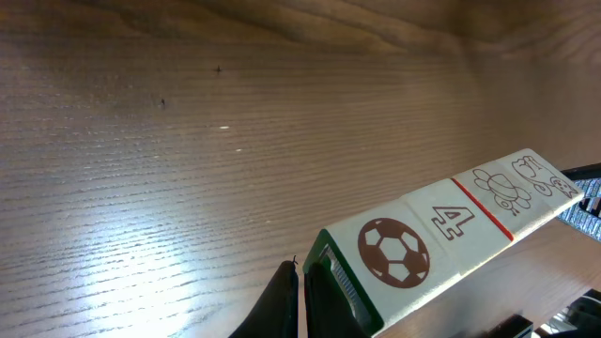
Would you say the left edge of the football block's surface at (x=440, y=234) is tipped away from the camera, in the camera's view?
nope

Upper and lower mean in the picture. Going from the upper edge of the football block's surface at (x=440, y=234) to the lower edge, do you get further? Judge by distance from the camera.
nope

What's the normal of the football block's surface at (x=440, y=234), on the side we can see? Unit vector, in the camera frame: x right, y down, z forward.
[0.21, -0.68, -0.70]

